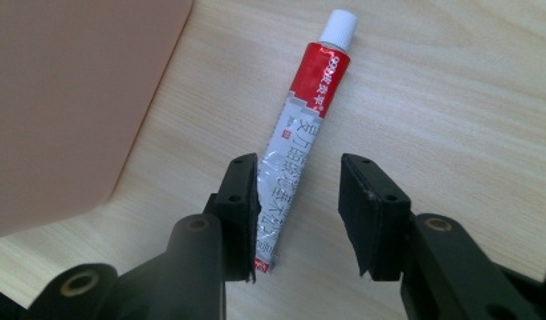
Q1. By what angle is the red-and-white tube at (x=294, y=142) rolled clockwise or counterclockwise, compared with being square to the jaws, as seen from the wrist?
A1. clockwise by 18 degrees

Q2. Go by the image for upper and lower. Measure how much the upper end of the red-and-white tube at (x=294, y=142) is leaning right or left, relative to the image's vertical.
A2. right by 20 degrees

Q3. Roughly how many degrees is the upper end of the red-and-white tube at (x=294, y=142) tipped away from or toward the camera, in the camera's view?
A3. toward by 6 degrees

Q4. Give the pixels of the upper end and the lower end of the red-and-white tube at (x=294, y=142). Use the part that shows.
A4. (x=341, y=9) and (x=250, y=266)

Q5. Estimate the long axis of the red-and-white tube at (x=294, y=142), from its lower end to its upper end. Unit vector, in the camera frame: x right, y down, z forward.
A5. [0.32, -0.93, -0.17]

